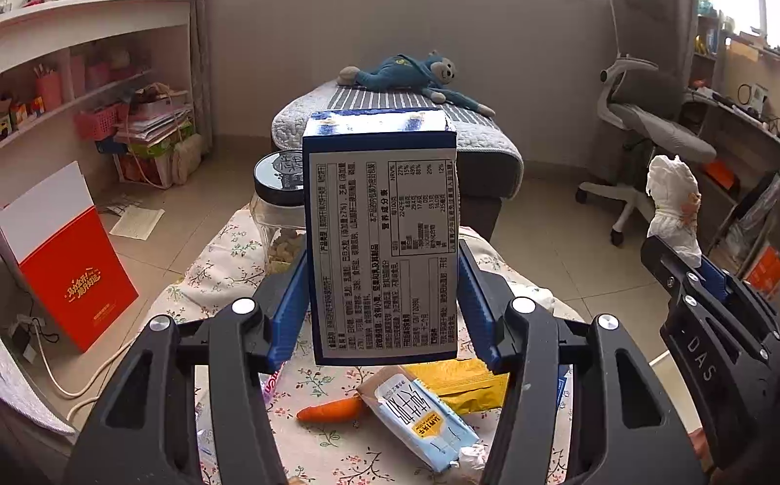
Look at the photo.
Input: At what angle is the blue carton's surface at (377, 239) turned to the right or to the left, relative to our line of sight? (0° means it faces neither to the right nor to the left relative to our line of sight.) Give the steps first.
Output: Normal (right, down, forward): [0.05, 0.15, -0.99]
Result: 0°
